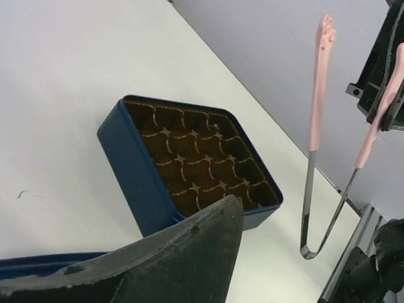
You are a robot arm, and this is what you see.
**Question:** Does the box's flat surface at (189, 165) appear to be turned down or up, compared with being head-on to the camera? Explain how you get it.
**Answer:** Normal (right, down, forward): [0.51, -0.61, -0.60]
Result: Up

